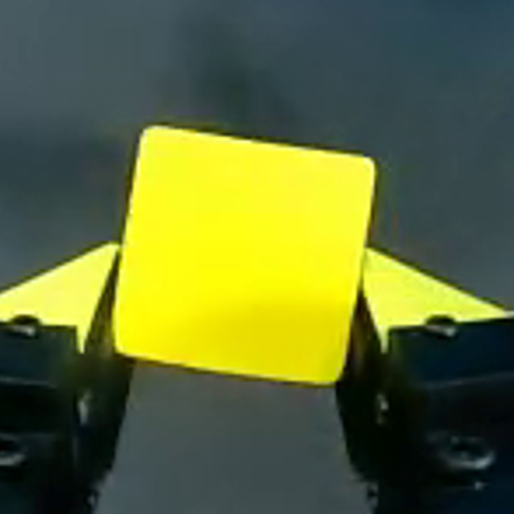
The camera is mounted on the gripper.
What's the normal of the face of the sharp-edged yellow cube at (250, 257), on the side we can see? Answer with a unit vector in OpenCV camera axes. (0.00, -0.01, -1.00)
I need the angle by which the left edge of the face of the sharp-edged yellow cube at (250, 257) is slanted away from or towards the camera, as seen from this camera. Away from the camera by 1°.
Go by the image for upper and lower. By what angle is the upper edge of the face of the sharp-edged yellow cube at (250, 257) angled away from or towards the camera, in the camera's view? Away from the camera by 1°.
